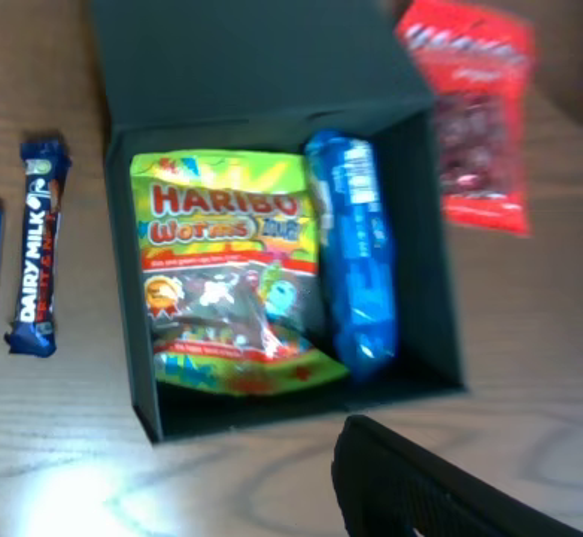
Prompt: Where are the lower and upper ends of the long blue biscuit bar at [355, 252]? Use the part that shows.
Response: [374, 379] and [335, 128]

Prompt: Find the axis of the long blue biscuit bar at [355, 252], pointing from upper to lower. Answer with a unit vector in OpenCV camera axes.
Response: (0.14, 0.99, 0.06)

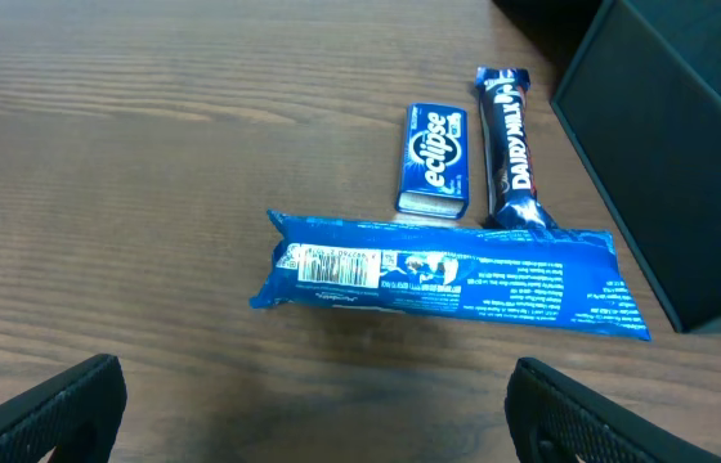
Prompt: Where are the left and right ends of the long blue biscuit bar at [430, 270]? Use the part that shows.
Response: [255, 254] and [651, 291]

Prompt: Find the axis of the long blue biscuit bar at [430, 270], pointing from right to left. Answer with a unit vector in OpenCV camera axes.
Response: (-0.99, -0.09, -0.07)

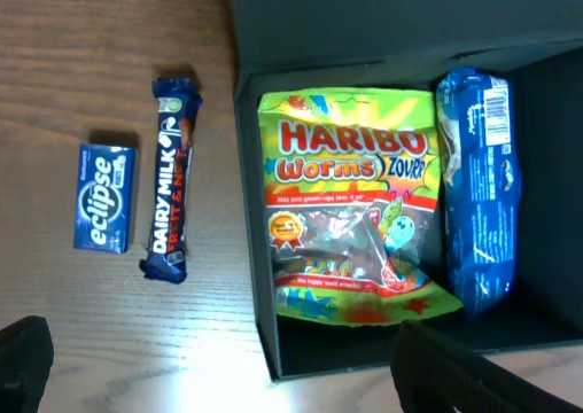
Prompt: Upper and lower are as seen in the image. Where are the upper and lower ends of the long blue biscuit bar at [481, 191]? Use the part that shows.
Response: [474, 65] and [486, 317]

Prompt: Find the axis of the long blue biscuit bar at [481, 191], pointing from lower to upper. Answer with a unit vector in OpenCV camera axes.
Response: (-0.11, -0.98, -0.15)

